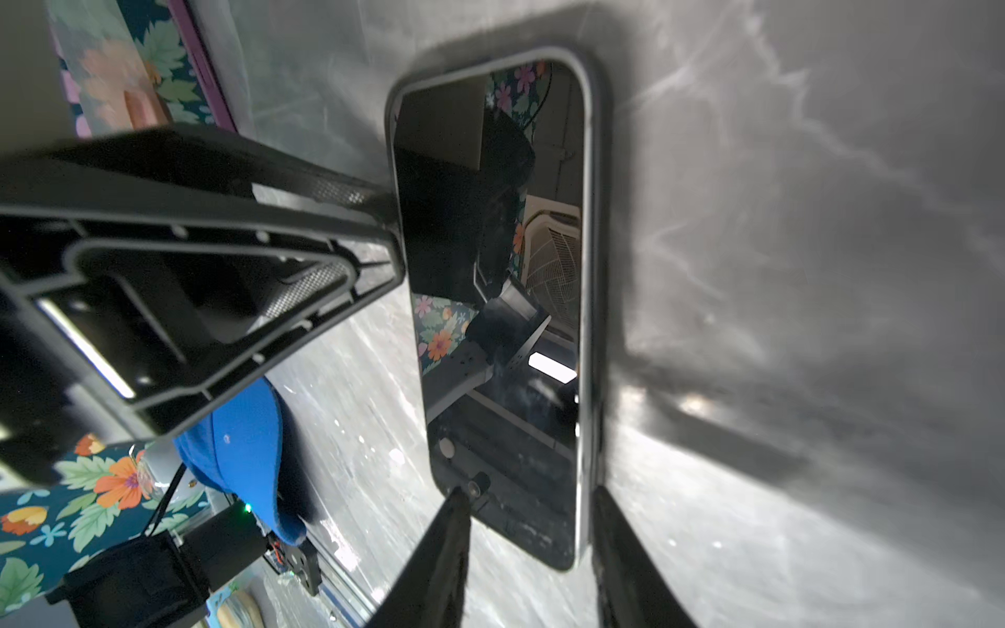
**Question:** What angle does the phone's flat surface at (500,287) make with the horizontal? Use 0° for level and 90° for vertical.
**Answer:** 4 deg

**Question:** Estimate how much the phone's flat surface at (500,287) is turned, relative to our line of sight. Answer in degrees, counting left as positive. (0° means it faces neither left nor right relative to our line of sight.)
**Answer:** 39

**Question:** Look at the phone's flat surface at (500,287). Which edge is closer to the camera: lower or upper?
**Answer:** upper

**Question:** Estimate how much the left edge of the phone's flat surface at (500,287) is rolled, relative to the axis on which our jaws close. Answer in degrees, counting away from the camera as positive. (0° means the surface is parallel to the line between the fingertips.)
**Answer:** 35

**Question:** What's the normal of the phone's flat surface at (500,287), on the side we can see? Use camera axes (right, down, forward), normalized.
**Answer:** x=-0.61, y=0.26, z=-0.75

